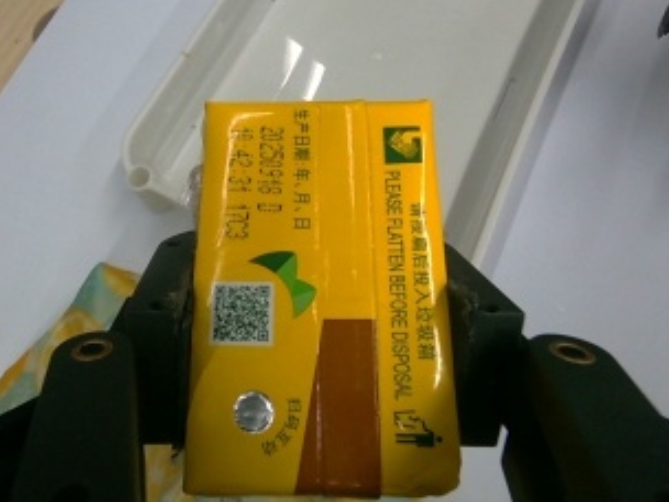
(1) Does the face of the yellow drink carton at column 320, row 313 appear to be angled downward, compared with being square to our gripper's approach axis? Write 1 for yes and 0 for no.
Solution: 0
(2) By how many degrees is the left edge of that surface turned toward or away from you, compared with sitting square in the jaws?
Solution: 2 degrees away from me
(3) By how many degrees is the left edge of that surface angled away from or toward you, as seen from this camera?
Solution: 5 degrees toward me
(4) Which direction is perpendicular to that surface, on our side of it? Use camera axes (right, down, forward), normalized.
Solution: x=0.11, y=-0.25, z=-0.96
